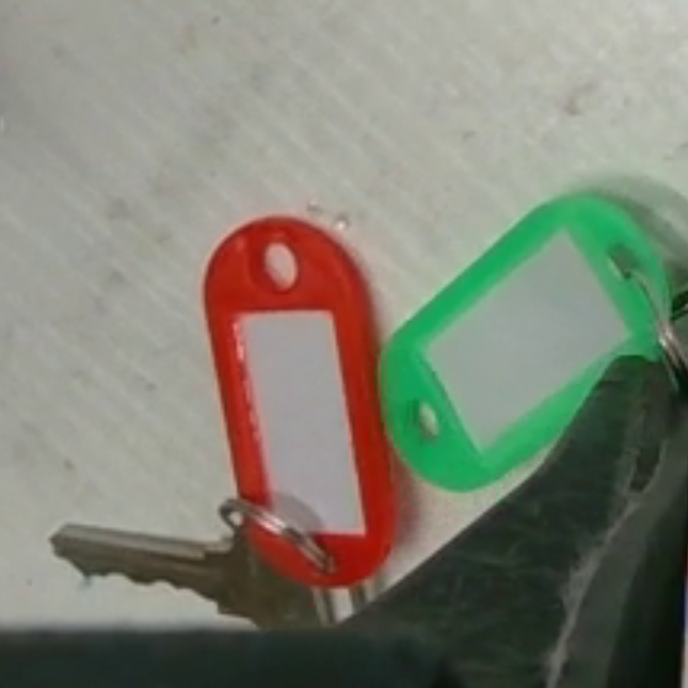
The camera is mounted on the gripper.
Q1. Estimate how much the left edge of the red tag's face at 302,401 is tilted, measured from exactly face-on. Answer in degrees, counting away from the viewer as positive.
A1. 31

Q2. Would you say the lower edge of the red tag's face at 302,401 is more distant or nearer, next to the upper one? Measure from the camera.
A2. more distant

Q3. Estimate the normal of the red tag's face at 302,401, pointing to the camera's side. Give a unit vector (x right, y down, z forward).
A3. x=-0.47, y=0.31, z=-0.83

